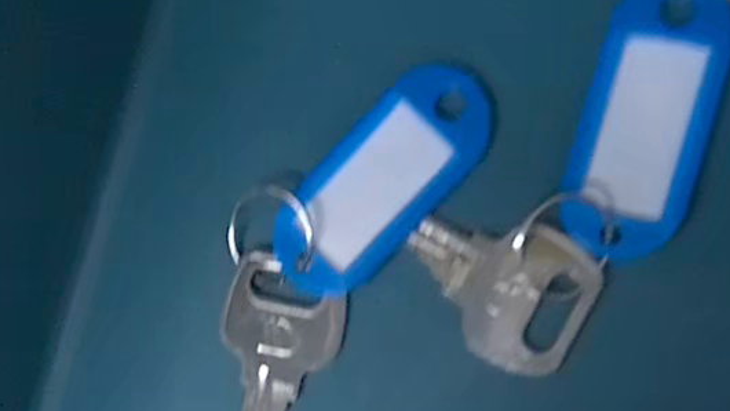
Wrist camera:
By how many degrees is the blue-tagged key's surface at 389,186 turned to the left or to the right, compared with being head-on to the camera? 7 degrees to the left
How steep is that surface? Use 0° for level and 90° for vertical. 11 degrees
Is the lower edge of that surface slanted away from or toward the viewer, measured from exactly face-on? toward the viewer
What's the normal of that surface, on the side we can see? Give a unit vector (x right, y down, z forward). x=-0.15, y=-0.14, z=-0.98
